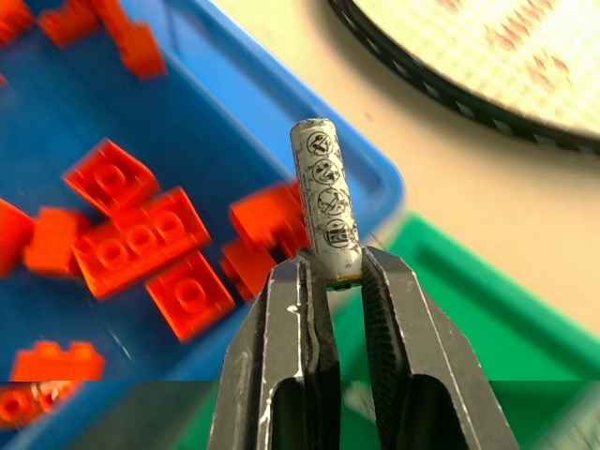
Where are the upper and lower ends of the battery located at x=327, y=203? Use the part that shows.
x=308, y=119 and x=345, y=287

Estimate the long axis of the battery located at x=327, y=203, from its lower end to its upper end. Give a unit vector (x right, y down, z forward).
[-0.17, -0.92, 0.35]

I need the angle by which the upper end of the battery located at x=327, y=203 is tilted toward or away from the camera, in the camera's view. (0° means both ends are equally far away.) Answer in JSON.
{"direction": "away", "degrees": 24}

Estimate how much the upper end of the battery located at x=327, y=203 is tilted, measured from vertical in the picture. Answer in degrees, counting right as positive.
-12

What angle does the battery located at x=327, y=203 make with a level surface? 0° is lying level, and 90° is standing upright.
2 deg

